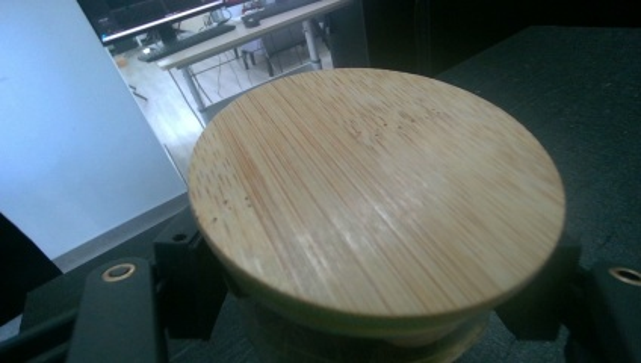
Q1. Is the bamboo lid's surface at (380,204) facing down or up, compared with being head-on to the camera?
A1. Up.

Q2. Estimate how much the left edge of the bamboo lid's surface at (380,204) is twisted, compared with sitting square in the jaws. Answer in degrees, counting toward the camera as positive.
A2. -1

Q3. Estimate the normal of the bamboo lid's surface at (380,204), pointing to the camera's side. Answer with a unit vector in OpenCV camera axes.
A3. (-0.01, -0.71, -0.71)

